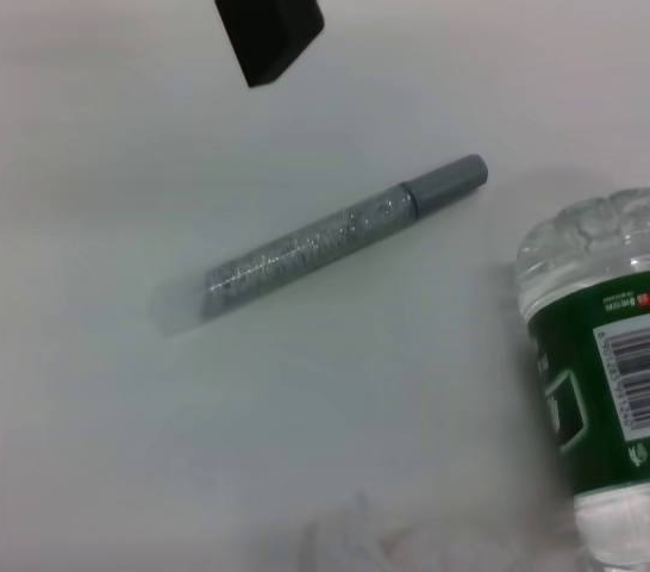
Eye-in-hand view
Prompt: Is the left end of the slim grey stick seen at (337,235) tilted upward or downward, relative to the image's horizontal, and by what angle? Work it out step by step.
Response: Ends: left (197,302); right (485,165)
Result: down by 25°

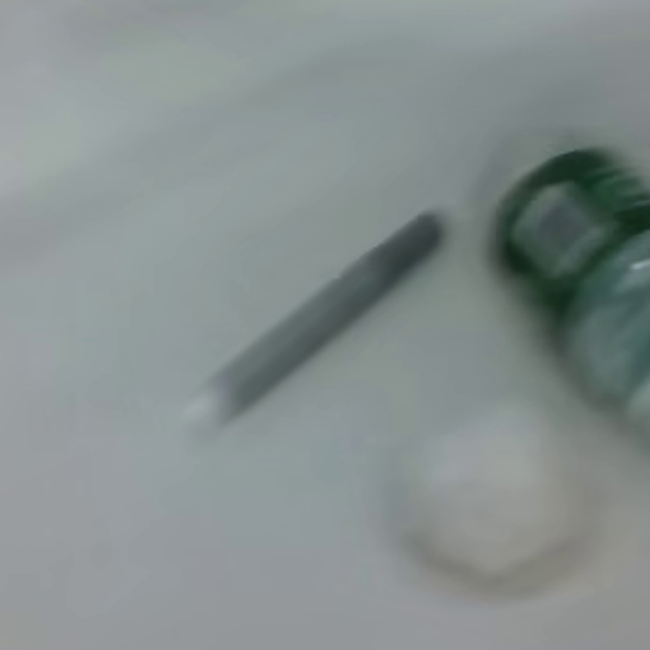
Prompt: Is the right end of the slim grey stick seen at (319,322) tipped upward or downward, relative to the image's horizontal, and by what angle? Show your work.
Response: Ends: right (443,221); left (194,424)
Result: up by 39°

